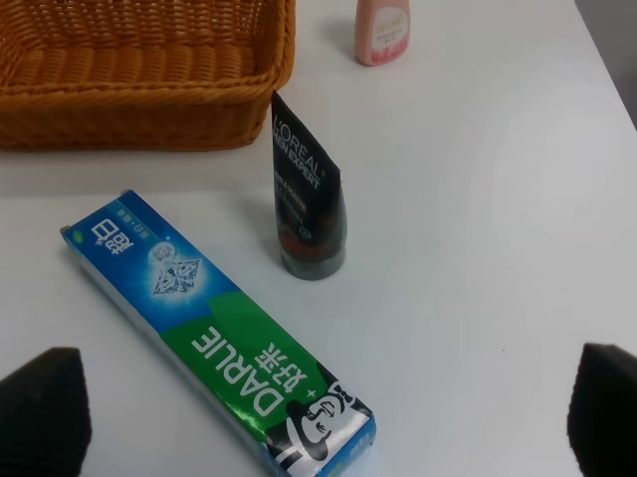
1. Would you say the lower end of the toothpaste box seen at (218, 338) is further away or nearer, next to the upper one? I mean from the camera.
nearer
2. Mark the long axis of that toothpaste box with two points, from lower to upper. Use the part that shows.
(348, 470) and (88, 206)
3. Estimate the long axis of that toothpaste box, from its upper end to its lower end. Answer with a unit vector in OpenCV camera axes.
[0.70, 0.57, -0.42]
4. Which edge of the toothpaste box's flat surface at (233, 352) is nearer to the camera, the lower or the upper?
lower
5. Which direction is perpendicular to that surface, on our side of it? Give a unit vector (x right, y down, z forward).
[-0.01, -0.58, -0.81]
